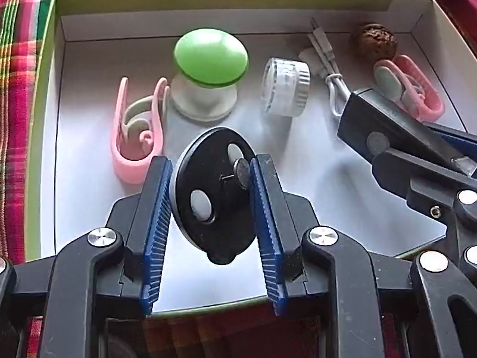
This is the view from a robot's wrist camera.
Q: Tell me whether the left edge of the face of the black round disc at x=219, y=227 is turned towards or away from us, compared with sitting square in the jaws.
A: towards us
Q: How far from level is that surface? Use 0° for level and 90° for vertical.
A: 29°
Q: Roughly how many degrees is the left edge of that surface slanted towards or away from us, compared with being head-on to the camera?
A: towards us by 33°
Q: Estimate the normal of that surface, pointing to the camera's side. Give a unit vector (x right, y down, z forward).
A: (0.59, -0.09, -0.80)
